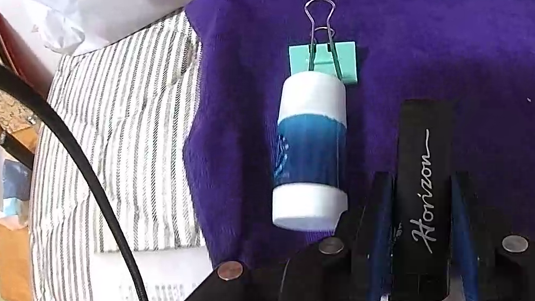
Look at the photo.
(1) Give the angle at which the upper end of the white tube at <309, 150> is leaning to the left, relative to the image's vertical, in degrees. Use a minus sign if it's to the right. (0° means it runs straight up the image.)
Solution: -2
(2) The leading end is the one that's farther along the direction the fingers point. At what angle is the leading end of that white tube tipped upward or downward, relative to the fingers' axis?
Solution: 43 degrees upward
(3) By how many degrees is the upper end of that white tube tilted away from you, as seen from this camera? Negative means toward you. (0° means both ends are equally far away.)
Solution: 25
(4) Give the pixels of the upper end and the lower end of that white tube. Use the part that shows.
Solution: <314, 68> and <308, 232>
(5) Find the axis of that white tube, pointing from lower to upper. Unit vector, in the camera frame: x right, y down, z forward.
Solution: (0.10, -0.92, 0.39)
